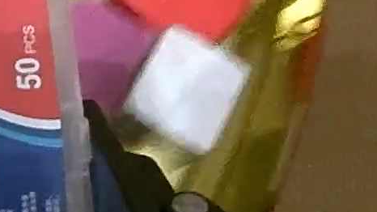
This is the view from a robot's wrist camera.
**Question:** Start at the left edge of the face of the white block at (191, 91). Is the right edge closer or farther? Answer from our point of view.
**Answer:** farther

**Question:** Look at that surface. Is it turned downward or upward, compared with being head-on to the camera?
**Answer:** upward

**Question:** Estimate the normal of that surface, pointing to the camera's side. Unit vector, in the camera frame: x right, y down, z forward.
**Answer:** x=0.25, y=-0.20, z=-0.95

